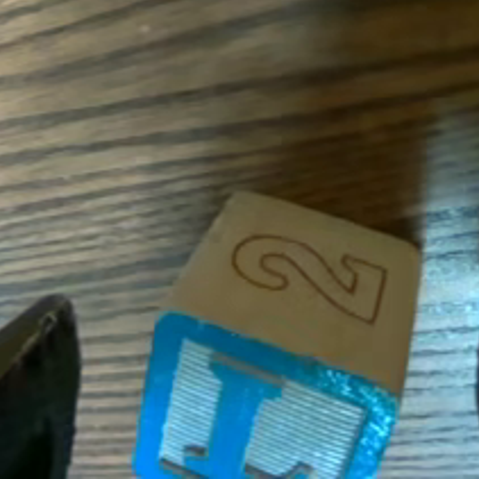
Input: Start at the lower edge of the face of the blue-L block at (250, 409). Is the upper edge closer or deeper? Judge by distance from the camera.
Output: Closer
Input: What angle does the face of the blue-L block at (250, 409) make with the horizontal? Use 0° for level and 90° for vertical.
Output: 7 degrees
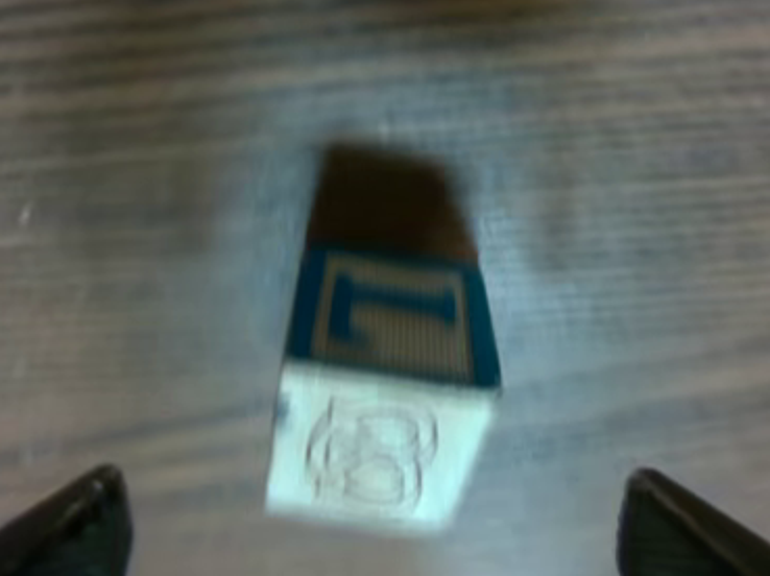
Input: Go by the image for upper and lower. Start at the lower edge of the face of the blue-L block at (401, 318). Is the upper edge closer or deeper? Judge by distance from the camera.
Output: Deeper
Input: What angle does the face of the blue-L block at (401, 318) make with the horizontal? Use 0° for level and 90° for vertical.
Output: 90 degrees
